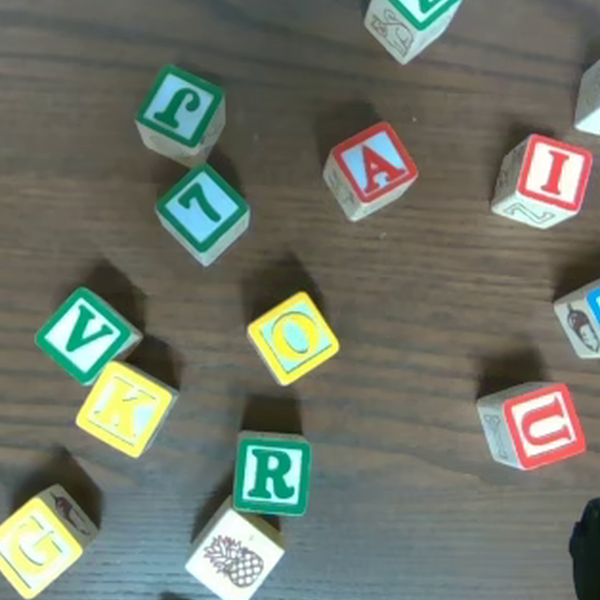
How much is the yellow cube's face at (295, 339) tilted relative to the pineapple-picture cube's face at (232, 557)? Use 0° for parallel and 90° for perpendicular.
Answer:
0 degrees
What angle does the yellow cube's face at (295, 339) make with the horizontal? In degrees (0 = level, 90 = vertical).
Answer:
1 degree
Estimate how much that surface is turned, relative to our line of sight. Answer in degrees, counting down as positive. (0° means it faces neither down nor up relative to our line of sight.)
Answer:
-3
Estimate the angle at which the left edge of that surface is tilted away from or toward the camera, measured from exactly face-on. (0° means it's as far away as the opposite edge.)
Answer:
6 degrees toward the camera
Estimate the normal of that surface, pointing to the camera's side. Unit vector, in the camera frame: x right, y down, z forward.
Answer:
x=0.11, y=-0.12, z=-0.99
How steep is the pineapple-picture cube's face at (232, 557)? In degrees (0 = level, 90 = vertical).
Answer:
1 degree
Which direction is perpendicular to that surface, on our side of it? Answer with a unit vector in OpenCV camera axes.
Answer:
x=0.11, y=-0.11, z=-0.99
